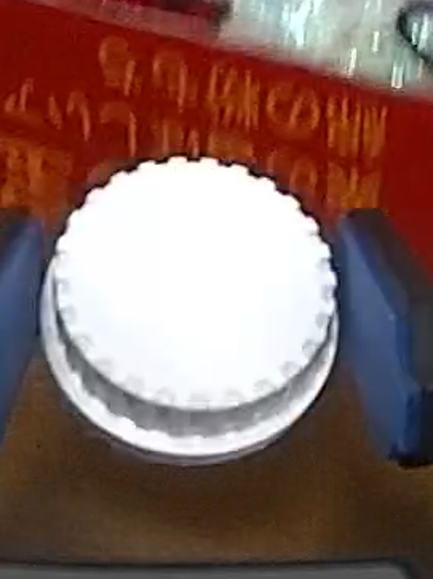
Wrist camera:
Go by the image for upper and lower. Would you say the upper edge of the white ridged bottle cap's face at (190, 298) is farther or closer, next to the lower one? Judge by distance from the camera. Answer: Farther.
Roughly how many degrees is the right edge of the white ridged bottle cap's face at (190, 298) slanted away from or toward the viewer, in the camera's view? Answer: 2° away from the viewer.
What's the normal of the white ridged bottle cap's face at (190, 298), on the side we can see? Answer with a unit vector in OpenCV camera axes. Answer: x=0.05, y=-0.47, z=-0.88
